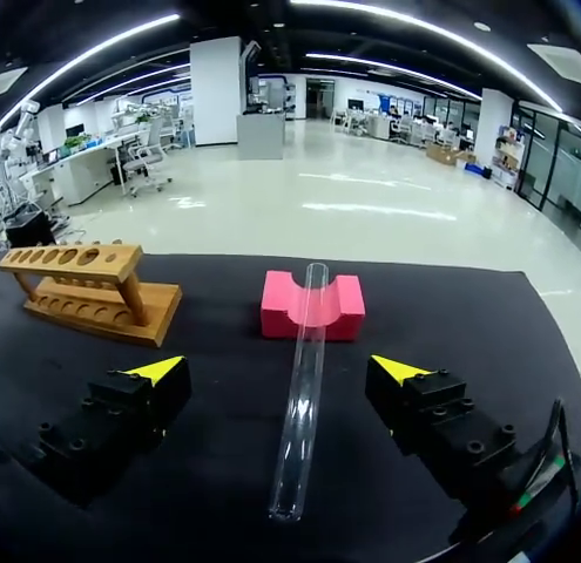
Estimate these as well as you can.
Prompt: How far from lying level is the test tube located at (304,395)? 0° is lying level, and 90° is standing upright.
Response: 10 deg

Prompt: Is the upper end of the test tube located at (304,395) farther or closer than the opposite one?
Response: farther

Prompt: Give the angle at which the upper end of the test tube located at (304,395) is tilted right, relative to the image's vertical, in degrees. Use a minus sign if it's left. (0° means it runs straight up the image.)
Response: 7

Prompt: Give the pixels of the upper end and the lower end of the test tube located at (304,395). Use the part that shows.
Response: (317,263) and (284,522)

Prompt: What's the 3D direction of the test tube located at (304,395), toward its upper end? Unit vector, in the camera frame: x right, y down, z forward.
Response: x=0.13, y=-0.77, z=0.62

